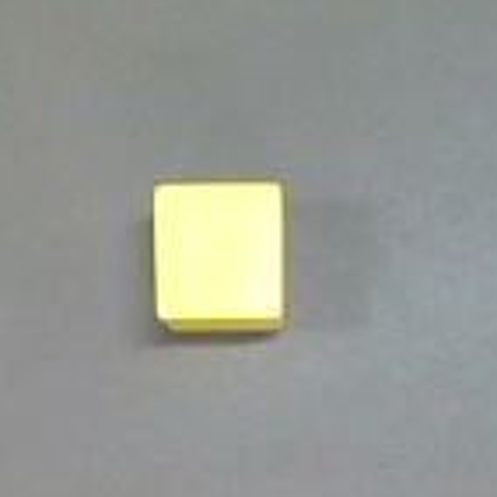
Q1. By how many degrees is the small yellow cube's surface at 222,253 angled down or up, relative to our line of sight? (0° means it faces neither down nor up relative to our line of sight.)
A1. Up by 9 deg

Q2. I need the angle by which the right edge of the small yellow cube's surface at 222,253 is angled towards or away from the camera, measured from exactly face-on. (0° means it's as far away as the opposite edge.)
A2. Towards by 4 deg

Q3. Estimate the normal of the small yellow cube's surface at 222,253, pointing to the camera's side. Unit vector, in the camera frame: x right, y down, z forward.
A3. (-0.05, -0.15, -0.99)

